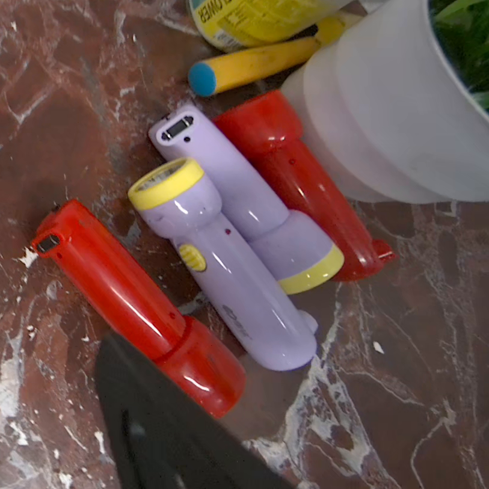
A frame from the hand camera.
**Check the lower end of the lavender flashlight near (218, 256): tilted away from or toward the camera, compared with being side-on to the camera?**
Away.

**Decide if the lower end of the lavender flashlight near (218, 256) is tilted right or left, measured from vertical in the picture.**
Right.

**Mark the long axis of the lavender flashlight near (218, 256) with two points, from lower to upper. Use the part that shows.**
(293, 368) and (159, 167)

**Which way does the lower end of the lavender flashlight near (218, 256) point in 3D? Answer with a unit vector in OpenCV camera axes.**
(0.43, 0.80, 0.42)

